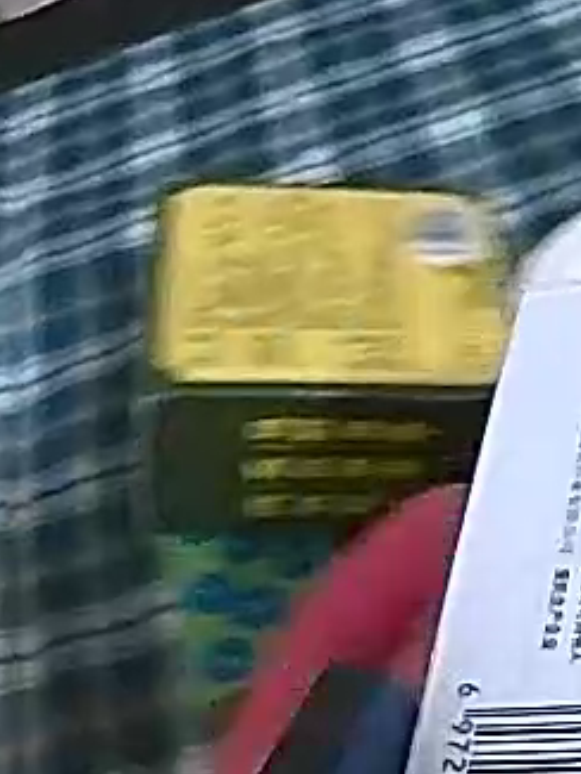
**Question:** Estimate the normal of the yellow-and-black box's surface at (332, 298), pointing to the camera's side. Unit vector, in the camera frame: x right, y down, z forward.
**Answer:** [0.03, -0.78, -0.63]

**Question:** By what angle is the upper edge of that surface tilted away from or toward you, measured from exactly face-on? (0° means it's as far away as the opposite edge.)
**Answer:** 54° away.

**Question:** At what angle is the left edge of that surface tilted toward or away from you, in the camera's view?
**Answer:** 5° toward.

